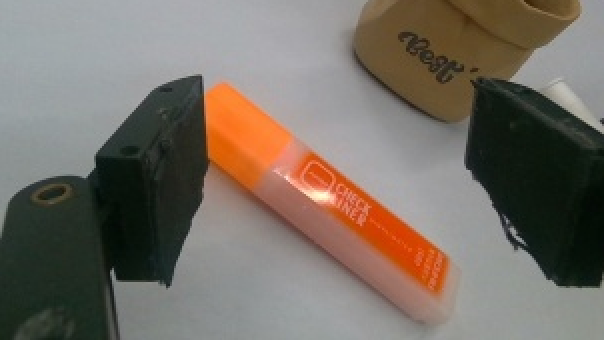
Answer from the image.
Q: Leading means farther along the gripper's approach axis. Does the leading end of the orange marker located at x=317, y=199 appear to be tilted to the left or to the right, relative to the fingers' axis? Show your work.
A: Ends: left x=199, y=102; right x=452, y=309
Axis, right to left (right, down, forward): [-0.78, -0.63, -0.03]
Fingers: [-0.02, -0.45, 0.89]
Result: to the left
